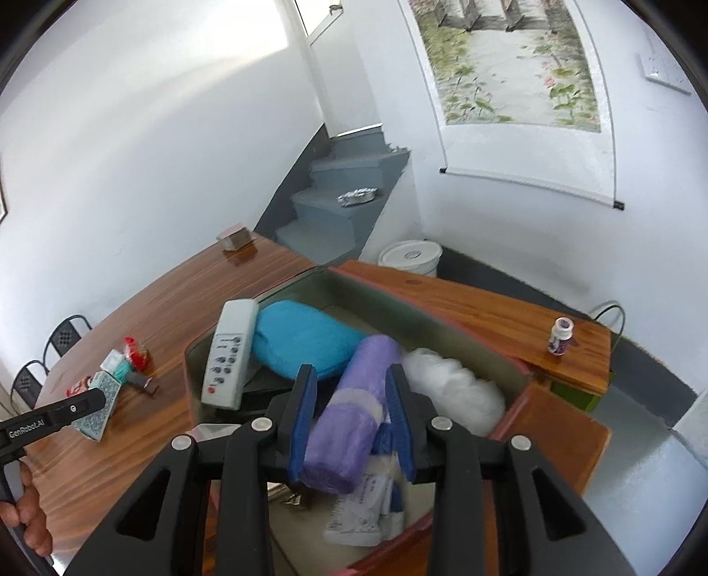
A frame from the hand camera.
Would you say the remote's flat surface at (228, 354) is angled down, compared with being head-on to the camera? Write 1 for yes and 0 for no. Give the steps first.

Normal (right, down, forward): x=-0.23, y=-0.55, z=-0.80
Result: 0

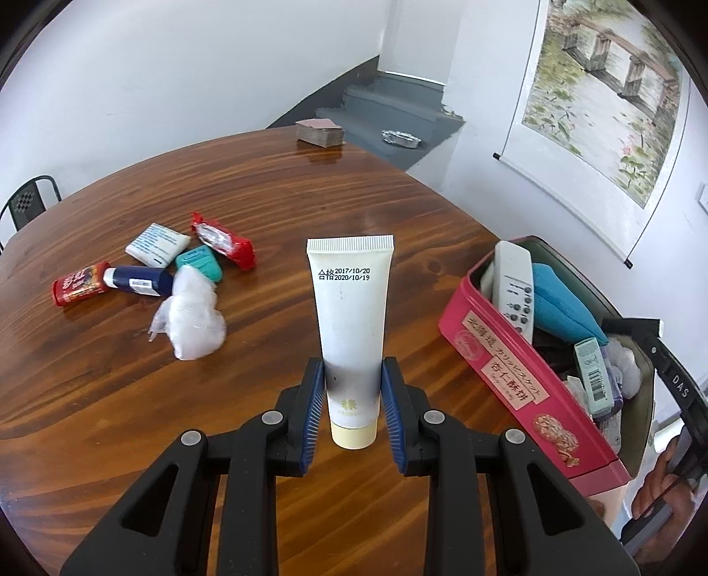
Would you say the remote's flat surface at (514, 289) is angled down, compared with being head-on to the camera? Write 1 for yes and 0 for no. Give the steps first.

Normal (right, down, forward): x=0.06, y=-0.35, z=-0.94
Result: 0

